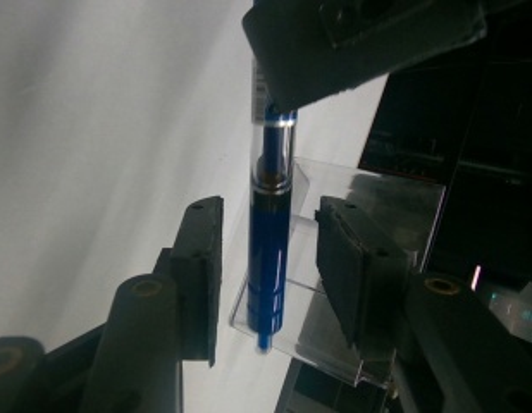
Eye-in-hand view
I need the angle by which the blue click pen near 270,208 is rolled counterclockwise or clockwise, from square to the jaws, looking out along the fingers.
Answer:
1 degree CW
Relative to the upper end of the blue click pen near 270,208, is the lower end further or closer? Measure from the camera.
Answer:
further
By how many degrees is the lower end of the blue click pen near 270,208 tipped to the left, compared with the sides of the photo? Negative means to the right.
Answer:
3
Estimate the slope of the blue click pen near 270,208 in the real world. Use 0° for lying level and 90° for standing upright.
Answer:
3 degrees
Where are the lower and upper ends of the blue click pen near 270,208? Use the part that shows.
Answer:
262,351 and 278,64
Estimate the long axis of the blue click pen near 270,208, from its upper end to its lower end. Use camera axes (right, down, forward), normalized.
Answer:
[-0.05, 0.94, 0.34]
